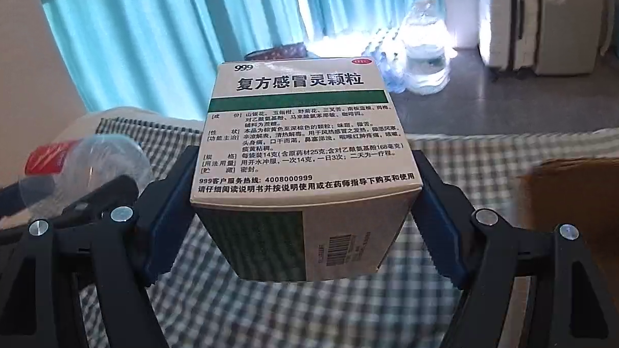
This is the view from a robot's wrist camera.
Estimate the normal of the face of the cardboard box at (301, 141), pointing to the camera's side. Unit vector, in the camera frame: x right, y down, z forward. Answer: (-0.01, -0.54, -0.84)
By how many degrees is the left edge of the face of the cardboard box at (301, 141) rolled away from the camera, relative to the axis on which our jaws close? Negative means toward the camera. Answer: 2
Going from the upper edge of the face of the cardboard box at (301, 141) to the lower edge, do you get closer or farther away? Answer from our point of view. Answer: closer
